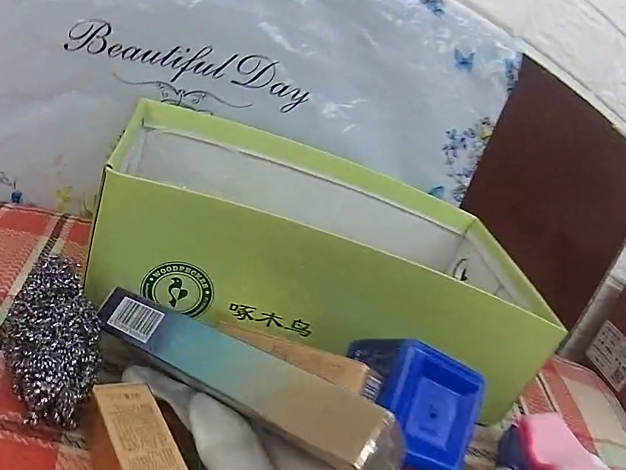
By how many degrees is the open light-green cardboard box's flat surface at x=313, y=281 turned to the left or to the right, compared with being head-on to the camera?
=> to the right by 9°
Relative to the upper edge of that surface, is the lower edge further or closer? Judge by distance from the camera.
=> further
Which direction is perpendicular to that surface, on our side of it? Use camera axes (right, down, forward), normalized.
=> [0.14, 0.46, -0.88]
